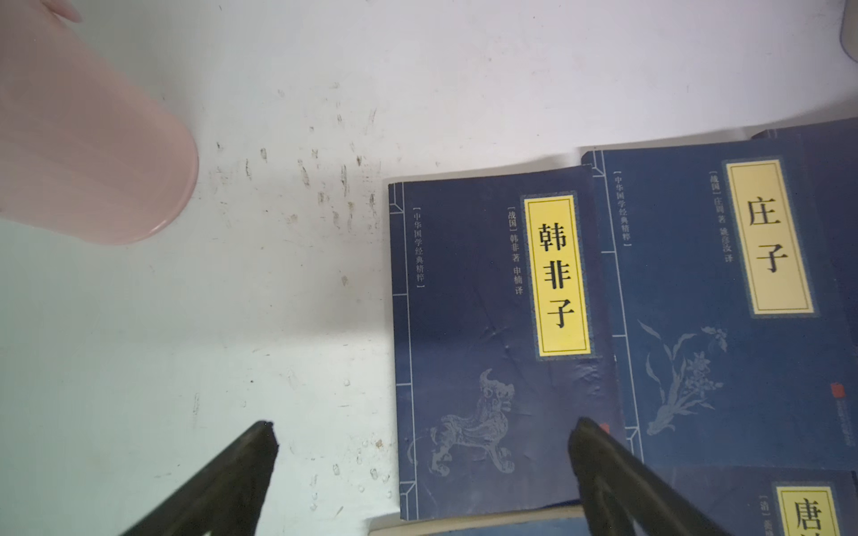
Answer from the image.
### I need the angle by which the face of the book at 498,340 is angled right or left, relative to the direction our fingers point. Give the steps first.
Normal (right, down, forward): (0.00, -0.14, -0.99)
Fingers: (-0.01, -0.46, 0.89)
Result: left by 1 degree

